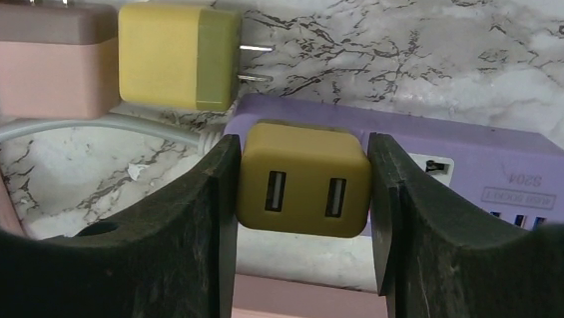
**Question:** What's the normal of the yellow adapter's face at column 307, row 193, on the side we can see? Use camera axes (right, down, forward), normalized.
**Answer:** x=-0.08, y=0.35, z=-0.93

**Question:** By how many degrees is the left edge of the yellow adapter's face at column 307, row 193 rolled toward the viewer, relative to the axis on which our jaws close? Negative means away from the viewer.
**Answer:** 1

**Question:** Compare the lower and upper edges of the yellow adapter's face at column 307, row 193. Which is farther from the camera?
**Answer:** Lower.

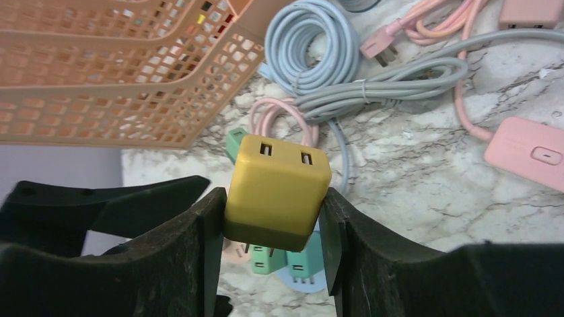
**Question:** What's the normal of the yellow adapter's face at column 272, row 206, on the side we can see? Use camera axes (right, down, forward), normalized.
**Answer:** x=0.00, y=0.47, z=-0.88

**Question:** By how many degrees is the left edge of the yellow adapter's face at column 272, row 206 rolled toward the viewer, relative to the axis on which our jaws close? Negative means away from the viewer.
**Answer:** 0

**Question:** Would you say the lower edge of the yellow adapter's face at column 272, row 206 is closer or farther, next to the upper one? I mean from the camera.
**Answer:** Farther.

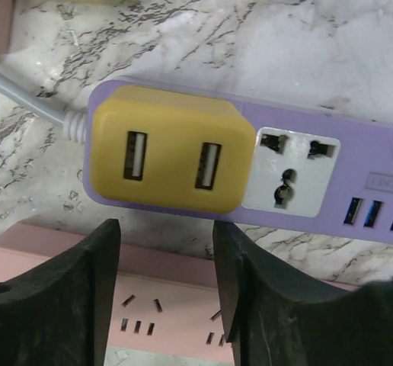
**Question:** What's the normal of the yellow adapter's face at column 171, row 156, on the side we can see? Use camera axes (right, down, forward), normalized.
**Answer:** x=0.11, y=0.35, z=-0.93

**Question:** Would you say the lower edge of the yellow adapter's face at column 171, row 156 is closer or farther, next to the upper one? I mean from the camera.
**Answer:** Farther.

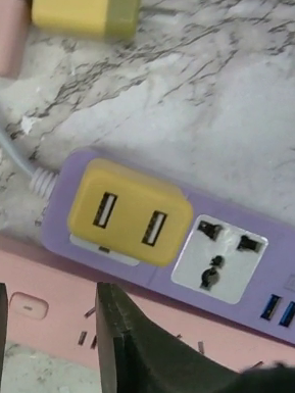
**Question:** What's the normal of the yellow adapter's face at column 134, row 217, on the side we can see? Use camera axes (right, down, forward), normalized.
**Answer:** x=0.12, y=0.24, z=-0.96

